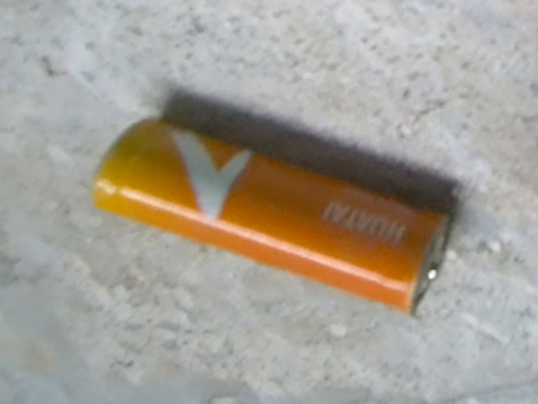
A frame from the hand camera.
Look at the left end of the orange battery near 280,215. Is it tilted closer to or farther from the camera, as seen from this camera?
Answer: Farther.
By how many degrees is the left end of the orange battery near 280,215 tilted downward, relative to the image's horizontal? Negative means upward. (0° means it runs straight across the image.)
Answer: -20
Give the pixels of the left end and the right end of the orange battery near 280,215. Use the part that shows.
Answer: 107,152 and 435,272
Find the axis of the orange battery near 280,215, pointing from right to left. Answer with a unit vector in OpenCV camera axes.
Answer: (-0.86, -0.40, 0.33)
